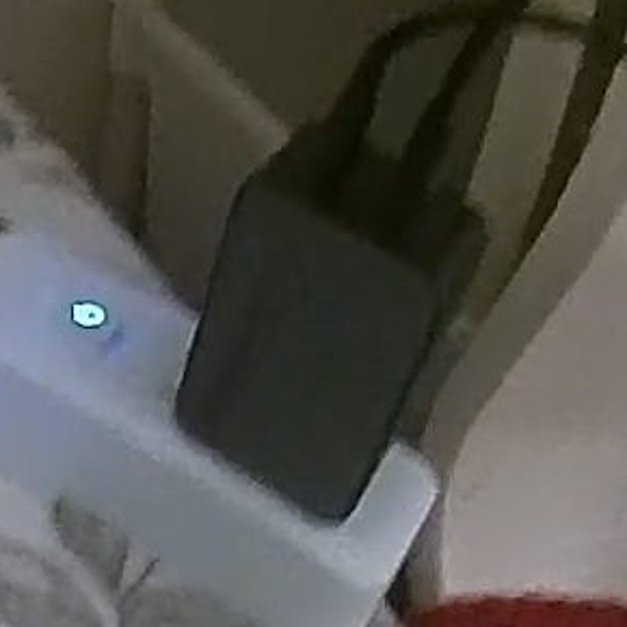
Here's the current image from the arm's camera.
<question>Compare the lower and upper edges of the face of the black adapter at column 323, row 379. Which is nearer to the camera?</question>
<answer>upper</answer>
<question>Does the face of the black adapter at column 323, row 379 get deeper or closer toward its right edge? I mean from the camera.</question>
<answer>closer</answer>
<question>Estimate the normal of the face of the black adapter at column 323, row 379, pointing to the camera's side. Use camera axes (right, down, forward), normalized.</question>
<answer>(-0.33, 0.48, -0.81)</answer>
